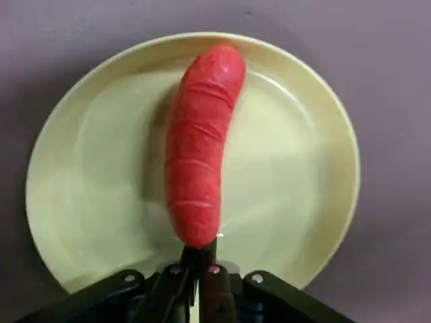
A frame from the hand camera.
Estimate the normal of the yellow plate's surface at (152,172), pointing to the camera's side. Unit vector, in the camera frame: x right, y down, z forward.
[0.18, 0.31, -0.94]

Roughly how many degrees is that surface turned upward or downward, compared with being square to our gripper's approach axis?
12 deg down.

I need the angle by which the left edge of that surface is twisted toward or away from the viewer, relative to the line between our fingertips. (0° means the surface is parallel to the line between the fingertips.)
11 deg toward.

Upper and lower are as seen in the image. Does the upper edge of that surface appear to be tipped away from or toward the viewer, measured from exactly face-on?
Toward.

